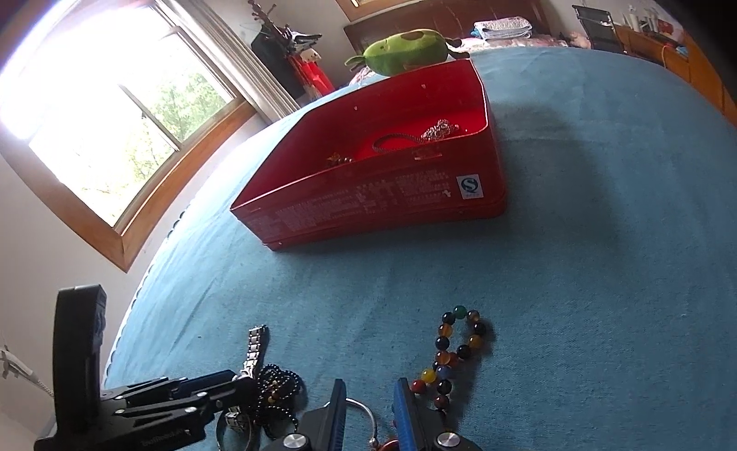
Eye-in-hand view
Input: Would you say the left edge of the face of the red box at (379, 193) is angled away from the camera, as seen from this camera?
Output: yes
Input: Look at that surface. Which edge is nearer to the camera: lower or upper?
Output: upper
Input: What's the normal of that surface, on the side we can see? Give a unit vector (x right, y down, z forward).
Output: (-0.24, 0.71, -0.67)
